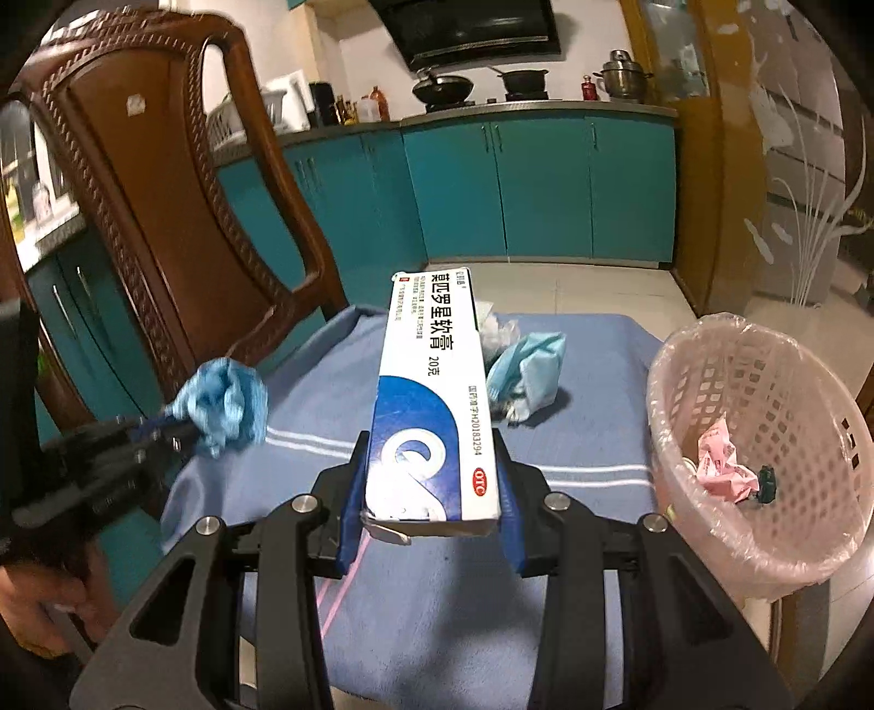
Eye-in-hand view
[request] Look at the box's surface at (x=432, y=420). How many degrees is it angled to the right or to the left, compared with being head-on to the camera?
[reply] 3° left
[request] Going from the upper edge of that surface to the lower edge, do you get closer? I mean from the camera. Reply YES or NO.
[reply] YES
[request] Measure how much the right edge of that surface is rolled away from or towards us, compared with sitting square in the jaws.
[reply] 3° towards
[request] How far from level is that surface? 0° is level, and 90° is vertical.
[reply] 15°
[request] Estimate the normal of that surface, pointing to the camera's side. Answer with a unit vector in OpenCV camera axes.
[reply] (-0.04, -0.67, -0.74)
